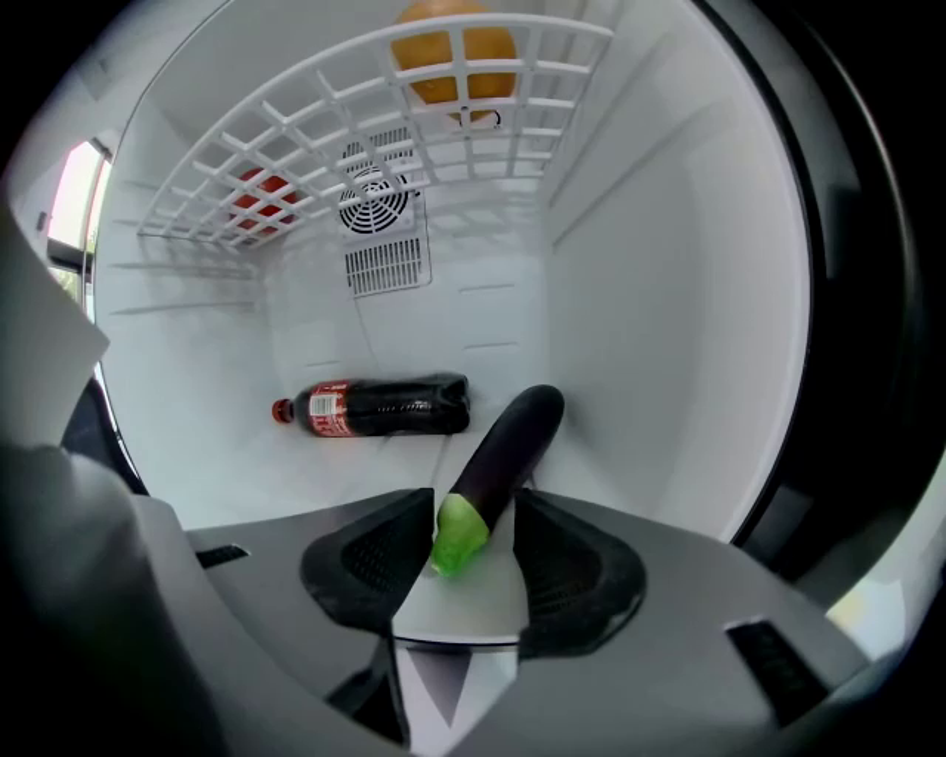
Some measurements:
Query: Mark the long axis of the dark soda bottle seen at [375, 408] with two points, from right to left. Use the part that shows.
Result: [469, 404] and [272, 410]
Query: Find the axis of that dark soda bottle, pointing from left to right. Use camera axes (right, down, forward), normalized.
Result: (1.00, -0.06, -0.03)
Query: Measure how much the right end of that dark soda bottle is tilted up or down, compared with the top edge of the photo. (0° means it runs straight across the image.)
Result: Up by 2 degrees.
